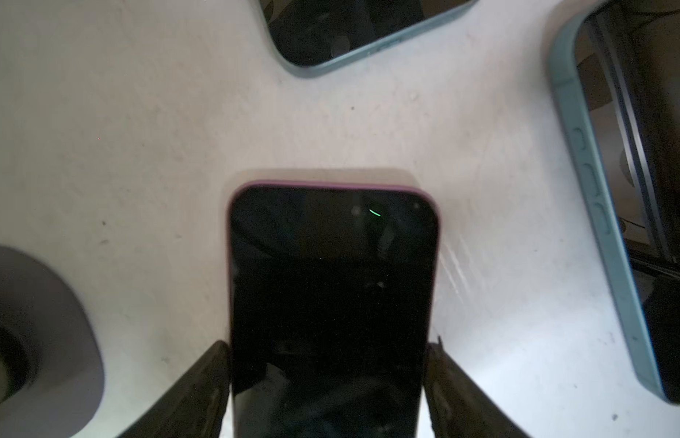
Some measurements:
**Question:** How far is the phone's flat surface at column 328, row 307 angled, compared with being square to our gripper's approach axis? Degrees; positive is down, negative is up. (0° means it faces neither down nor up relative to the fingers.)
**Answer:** -17

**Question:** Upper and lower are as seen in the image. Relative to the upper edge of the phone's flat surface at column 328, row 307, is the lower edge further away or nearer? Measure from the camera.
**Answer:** Further away.

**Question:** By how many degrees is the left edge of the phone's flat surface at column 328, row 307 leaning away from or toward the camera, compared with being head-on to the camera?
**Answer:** 1 deg toward.

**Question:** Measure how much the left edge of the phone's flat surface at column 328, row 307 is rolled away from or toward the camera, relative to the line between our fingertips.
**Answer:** 0 deg.

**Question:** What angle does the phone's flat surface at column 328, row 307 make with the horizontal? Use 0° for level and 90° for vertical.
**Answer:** 0 deg.

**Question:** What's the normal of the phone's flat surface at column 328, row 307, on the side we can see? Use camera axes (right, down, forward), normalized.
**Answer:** (0.06, 0.17, -0.98)

